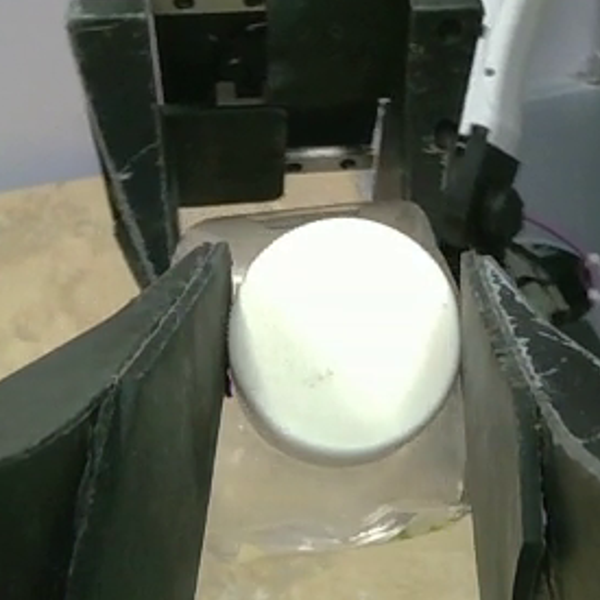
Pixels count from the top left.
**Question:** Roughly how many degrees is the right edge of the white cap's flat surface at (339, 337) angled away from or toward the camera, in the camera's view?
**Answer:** 1° toward

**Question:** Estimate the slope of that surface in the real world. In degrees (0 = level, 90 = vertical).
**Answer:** 37°

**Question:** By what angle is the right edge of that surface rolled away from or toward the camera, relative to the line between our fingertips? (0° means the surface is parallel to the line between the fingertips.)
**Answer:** 2° away

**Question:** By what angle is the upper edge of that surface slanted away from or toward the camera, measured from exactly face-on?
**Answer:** 7° away

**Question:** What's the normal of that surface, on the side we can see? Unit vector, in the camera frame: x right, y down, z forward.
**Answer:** x=-0.06, y=-0.16, z=-0.99

